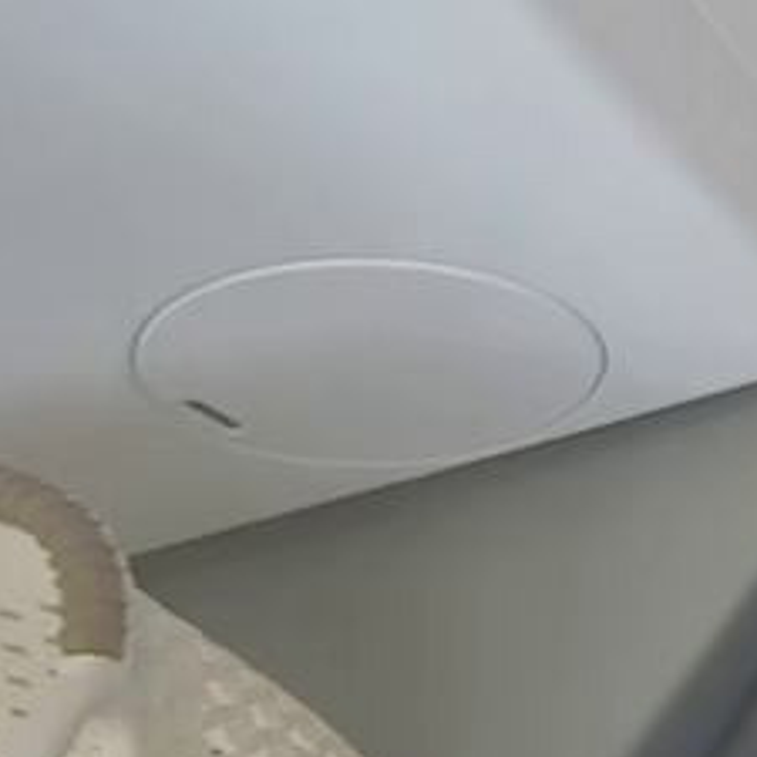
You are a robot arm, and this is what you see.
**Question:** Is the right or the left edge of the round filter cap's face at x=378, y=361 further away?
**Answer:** left

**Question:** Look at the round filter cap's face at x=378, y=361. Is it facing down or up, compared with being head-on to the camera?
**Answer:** down

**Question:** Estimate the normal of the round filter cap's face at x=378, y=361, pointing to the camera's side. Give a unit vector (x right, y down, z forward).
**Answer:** (-0.12, 0.85, -0.51)

